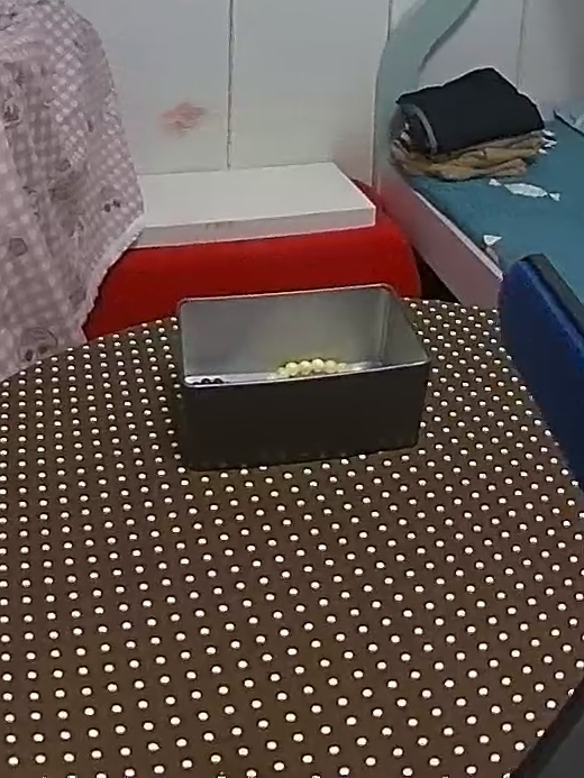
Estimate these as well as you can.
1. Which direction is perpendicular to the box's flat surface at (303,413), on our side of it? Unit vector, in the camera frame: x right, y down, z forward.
x=0.18, y=0.62, z=-0.77
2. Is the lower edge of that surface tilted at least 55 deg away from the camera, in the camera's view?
nope
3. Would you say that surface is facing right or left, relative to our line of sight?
right
